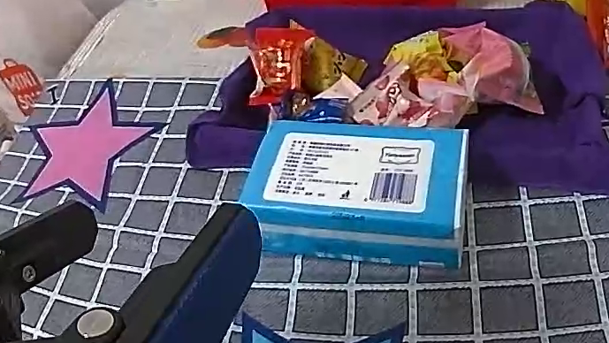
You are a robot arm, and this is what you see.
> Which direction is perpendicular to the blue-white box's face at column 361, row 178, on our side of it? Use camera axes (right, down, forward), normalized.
(-0.23, -0.63, -0.74)
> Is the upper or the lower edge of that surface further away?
upper
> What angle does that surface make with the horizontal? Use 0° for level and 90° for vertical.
3°
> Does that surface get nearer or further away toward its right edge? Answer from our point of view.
nearer
